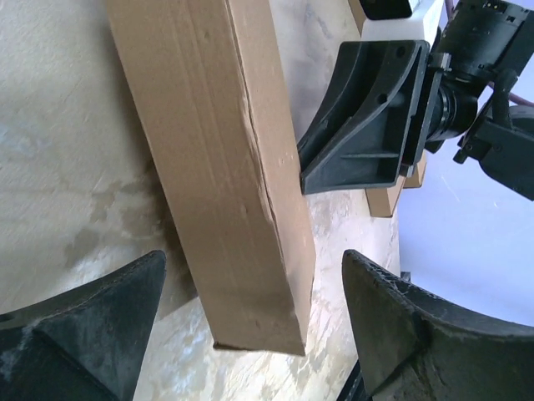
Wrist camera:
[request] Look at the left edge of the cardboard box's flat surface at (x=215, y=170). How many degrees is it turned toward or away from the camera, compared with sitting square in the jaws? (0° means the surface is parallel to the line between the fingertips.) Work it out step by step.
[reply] Normal (right, down, forward): (-0.22, 0.37, -0.90)
Line between the fingertips: (1.00, 0.00, 0.00)
Result: 13 degrees away
